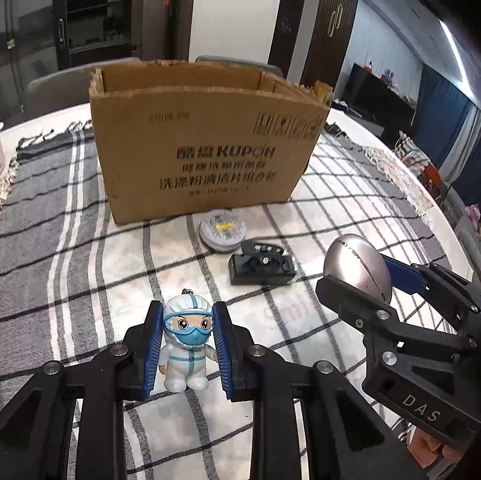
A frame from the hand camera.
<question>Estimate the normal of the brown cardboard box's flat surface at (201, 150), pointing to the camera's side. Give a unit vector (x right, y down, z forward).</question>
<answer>x=0.36, y=0.81, z=-0.47</answer>
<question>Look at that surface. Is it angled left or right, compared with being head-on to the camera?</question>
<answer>Right</answer>
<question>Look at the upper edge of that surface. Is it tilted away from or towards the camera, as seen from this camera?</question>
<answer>Towards the camera</answer>
